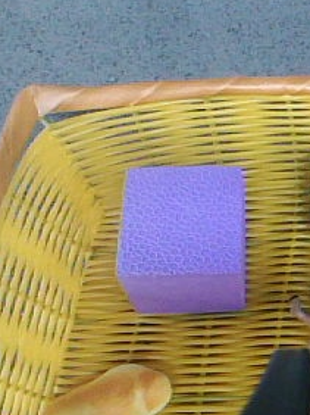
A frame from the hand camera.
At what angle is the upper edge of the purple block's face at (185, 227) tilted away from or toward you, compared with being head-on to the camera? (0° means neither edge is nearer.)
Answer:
away from me by 26°
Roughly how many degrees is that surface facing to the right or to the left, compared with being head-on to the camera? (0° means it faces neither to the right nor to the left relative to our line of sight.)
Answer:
to the left by 7°
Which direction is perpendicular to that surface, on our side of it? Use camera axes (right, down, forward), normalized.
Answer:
[-0.15, -0.46, -0.88]
